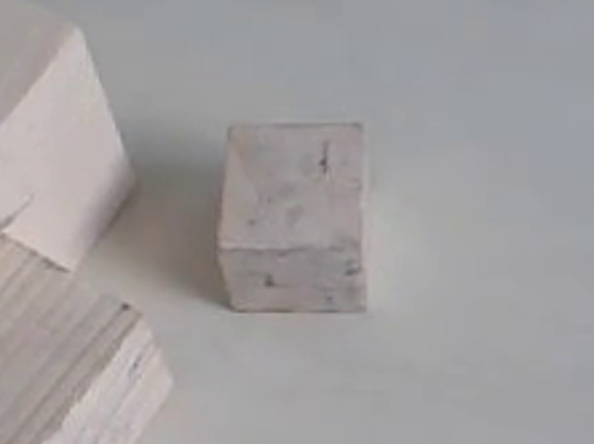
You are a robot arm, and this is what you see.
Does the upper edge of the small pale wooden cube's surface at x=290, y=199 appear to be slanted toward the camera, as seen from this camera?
nope
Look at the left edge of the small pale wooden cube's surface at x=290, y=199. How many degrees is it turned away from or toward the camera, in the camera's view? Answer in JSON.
{"direction": "away", "degrees": 5}
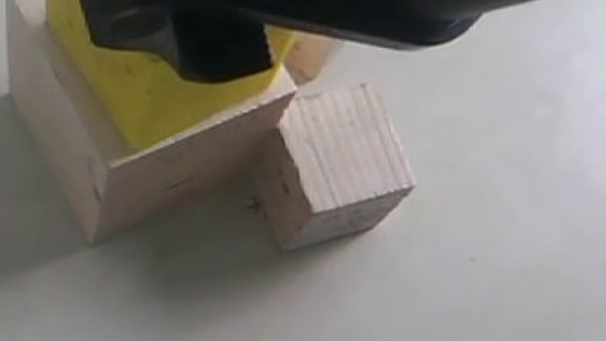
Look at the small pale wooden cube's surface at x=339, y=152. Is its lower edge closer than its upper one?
yep
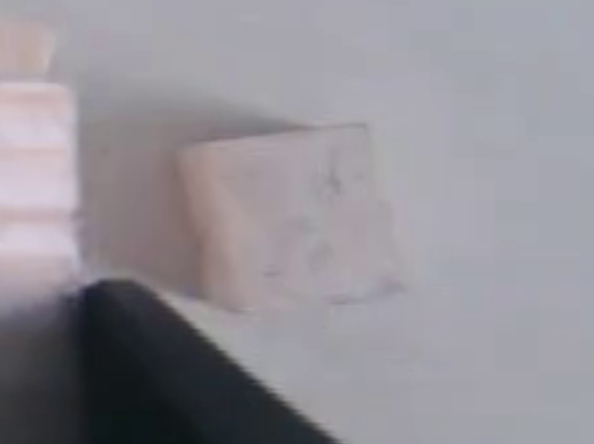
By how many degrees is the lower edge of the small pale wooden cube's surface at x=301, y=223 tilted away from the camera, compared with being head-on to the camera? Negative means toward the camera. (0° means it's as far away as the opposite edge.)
1
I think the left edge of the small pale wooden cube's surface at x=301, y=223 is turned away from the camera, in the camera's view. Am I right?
nope
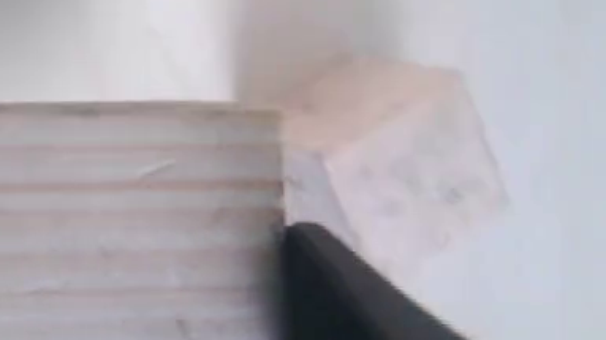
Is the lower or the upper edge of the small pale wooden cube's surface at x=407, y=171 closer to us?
the upper edge
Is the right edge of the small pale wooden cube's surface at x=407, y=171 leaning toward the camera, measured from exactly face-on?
nope
